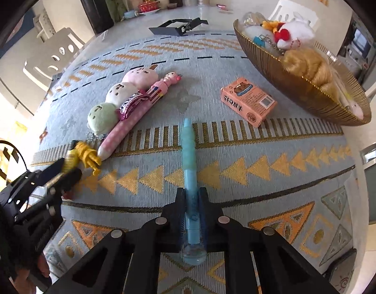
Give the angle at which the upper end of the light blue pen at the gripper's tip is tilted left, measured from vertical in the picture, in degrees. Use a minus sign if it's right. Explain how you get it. Ends: upper (186, 118); lower (196, 265)
Result: 4
